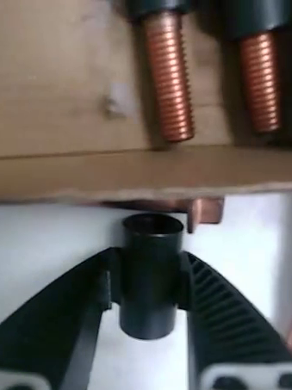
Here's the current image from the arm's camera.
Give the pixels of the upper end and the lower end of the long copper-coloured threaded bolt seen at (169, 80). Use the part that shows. (159, 12) and (179, 141)
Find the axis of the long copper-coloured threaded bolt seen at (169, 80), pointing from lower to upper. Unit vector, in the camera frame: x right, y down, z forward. x=-0.17, y=-0.97, z=-0.18
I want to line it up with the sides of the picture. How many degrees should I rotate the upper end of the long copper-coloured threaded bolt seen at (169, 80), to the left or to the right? Turn it right by 9°
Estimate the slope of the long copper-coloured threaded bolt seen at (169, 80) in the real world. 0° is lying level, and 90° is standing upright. 3°
